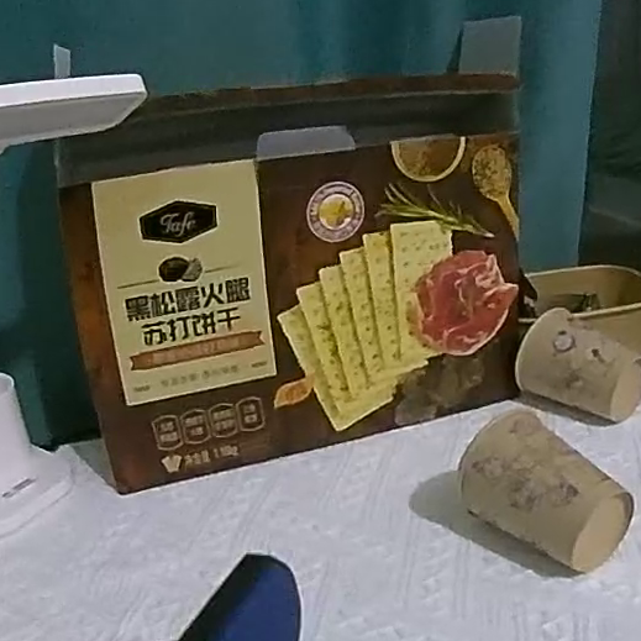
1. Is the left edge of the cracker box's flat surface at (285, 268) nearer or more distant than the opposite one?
nearer
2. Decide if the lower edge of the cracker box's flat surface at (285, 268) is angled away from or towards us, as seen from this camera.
away from us
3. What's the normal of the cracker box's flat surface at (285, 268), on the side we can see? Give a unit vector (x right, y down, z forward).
[0.27, 0.29, -0.92]
